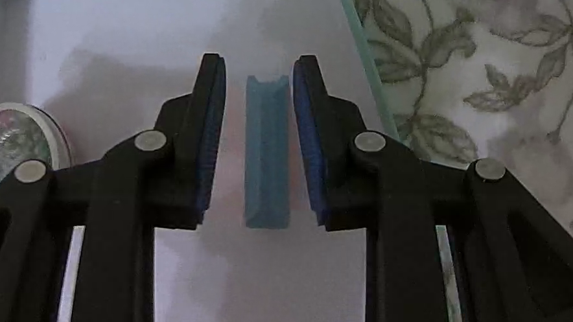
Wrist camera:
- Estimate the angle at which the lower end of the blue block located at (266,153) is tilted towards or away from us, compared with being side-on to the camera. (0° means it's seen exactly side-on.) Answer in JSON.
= {"direction": "towards", "degrees": 6}
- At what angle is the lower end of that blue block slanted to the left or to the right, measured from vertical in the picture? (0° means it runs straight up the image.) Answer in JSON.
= {"direction": "left", "degrees": 1}
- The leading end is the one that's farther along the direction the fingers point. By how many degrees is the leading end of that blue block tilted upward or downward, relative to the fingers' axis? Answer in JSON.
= {"direction": "up", "degrees": 42}
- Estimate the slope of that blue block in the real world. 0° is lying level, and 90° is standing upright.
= 1 degree.
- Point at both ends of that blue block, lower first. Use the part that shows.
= (265,229) and (267,76)
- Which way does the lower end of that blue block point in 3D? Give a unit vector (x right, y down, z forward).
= x=0.01, y=1.00, z=-0.08
